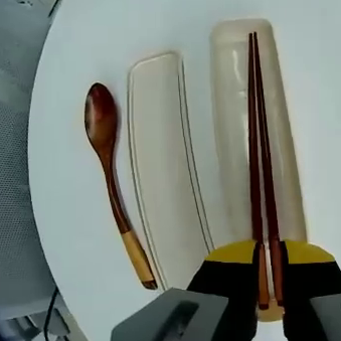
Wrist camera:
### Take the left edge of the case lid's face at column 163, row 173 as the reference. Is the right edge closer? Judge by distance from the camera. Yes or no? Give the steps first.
Normal (right, down, forward): [-0.35, -0.03, -0.93]
Result: Yes.

